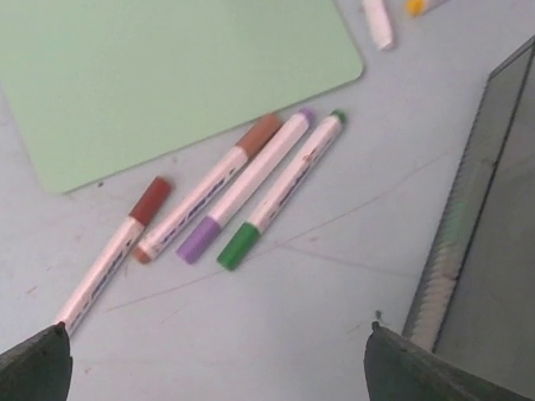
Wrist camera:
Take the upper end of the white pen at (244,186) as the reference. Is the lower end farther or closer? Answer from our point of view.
closer

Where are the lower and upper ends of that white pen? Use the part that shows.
(182,259) and (310,109)

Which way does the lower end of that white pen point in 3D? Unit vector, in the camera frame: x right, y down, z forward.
x=-0.62, y=0.73, z=-0.29

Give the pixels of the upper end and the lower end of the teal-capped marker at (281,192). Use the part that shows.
(342,112) and (223,266)

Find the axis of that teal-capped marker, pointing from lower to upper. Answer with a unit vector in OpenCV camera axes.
x=0.59, y=-0.76, z=0.26

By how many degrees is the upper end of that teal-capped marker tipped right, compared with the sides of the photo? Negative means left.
38

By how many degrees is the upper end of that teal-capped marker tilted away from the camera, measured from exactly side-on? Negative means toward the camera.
17

